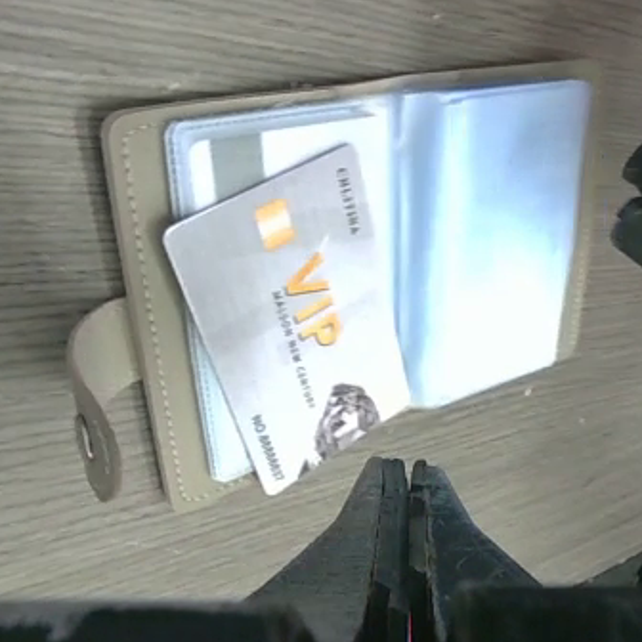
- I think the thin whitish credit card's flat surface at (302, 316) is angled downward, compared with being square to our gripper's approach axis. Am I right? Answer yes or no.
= no
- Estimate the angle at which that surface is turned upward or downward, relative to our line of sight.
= down by 23°
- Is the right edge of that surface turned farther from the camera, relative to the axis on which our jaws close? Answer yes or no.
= yes
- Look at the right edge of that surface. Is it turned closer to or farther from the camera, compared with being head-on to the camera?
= farther
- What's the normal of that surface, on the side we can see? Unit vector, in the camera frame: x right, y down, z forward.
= [0.55, 0.34, -0.77]
